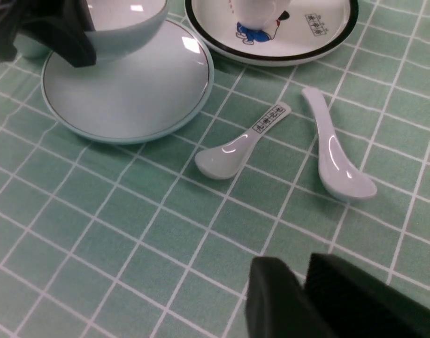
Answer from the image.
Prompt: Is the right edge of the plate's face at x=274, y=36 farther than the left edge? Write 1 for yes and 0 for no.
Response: 1

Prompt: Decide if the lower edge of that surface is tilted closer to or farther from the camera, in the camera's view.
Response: closer

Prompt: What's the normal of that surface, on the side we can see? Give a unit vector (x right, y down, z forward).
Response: [0.07, -0.55, -0.83]

